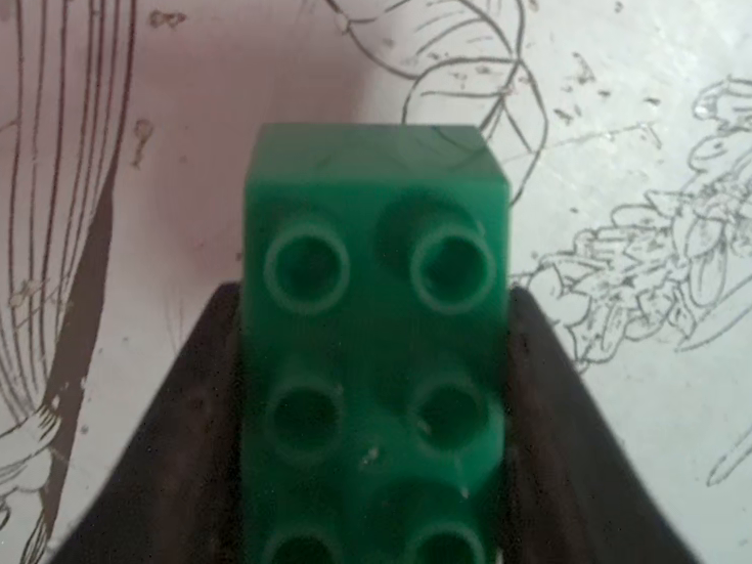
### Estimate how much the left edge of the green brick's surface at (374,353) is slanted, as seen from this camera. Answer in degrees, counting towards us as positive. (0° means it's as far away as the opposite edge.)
0

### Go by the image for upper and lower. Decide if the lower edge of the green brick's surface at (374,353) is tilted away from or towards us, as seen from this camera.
Away

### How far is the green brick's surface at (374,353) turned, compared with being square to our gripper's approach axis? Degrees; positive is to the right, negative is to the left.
0

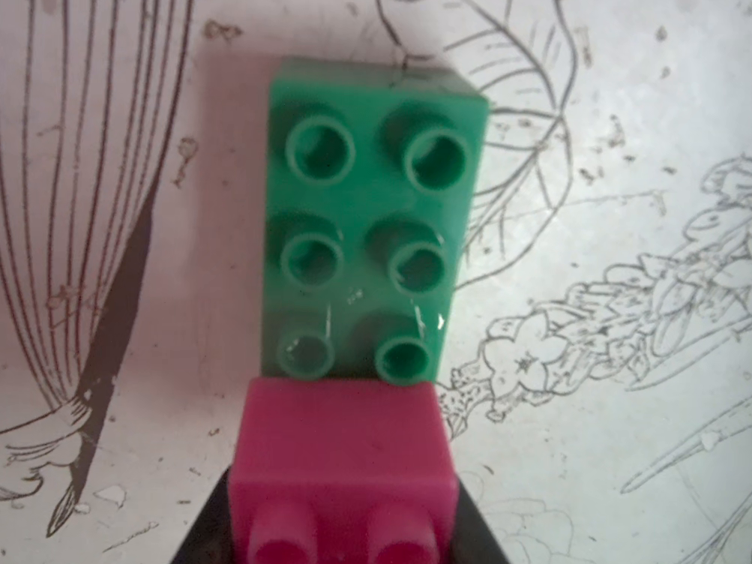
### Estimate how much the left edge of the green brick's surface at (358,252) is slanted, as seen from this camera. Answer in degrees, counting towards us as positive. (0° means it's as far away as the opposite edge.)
2

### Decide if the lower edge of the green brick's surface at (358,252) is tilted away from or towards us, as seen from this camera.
Away

